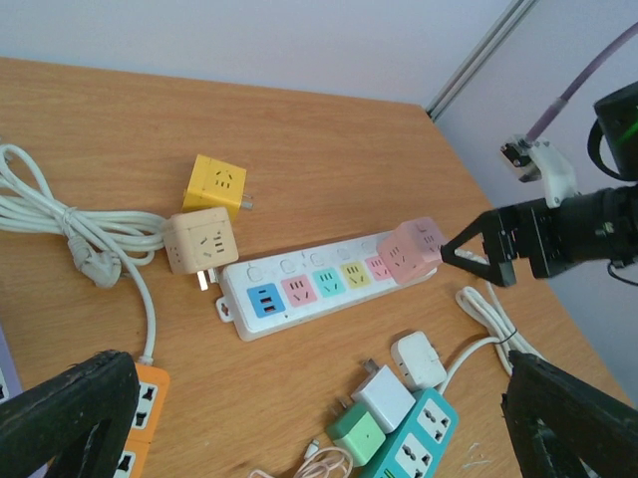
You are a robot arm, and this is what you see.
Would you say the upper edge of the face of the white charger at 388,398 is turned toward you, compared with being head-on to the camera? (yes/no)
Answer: No
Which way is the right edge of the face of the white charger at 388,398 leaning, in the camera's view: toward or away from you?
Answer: Away
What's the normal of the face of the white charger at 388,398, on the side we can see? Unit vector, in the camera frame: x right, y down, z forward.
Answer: (0.41, -0.55, -0.73)
